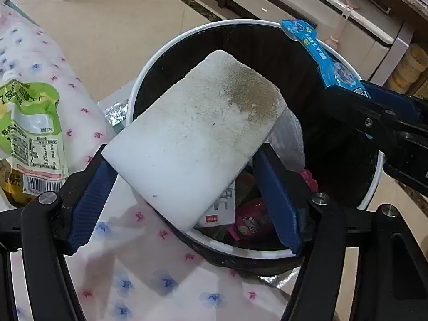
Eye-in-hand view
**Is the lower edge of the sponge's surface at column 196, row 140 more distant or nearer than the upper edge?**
Nearer

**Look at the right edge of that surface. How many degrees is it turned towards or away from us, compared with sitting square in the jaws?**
0 degrees

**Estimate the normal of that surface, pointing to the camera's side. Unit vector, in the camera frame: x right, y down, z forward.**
[0.13, -0.28, -0.95]

